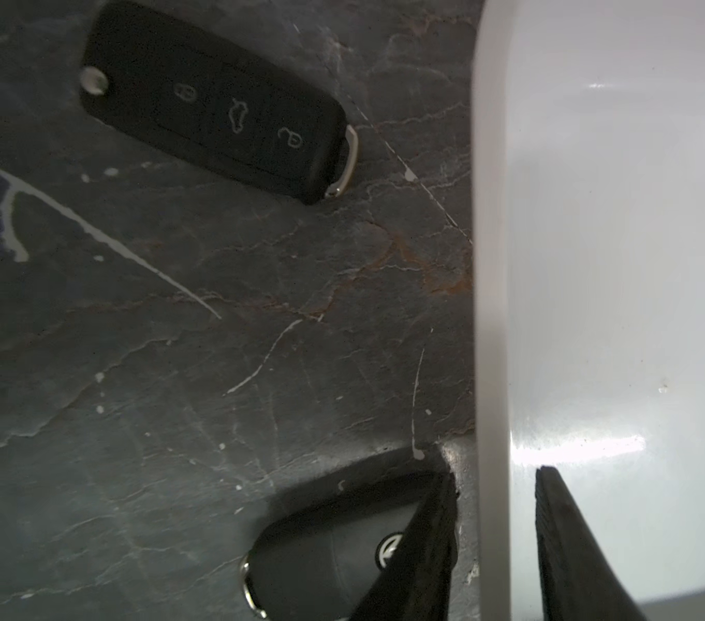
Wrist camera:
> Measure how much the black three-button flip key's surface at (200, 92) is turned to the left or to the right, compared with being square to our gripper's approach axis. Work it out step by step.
Normal (right, down, forward): (-0.25, 0.09, -0.97)
Fingers: (0.34, -0.48, 0.81)
Result: to the right by 9 deg
